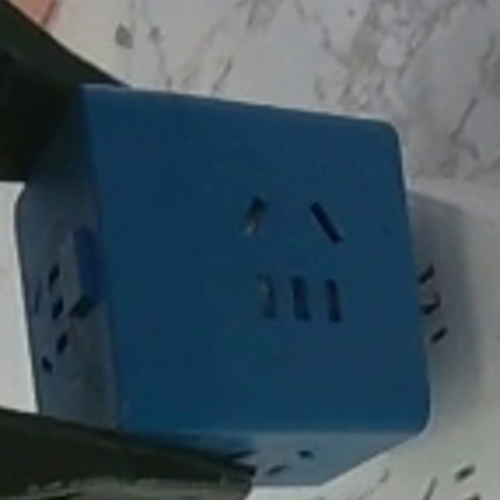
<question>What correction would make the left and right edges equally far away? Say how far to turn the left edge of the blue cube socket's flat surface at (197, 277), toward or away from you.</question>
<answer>turn it 18 deg away from me</answer>
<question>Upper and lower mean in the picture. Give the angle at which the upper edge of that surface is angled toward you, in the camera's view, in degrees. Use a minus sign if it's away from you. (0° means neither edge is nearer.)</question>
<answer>-18</answer>
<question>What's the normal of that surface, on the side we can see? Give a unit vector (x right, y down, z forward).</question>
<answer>x=0.33, y=-0.31, z=-0.89</answer>
